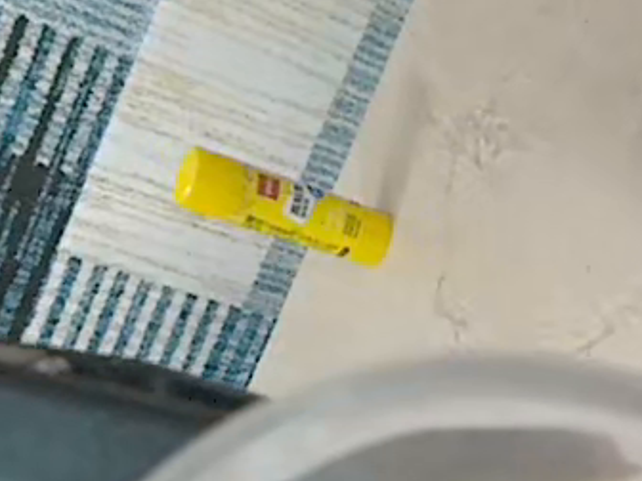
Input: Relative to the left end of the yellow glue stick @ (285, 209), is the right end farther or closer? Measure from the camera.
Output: farther
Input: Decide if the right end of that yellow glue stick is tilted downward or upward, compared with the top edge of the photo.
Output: down
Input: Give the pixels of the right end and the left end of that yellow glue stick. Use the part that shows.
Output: (389, 246) and (178, 171)
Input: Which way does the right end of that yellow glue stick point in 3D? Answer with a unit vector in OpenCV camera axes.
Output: [0.91, 0.30, 0.29]
